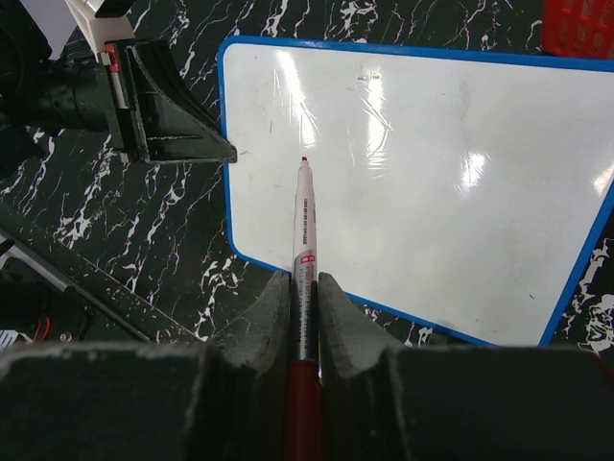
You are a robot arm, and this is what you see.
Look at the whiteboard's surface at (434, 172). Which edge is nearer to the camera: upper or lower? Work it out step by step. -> Normal (right, down, forward): [-0.49, 0.38, -0.78]
Result: The upper edge
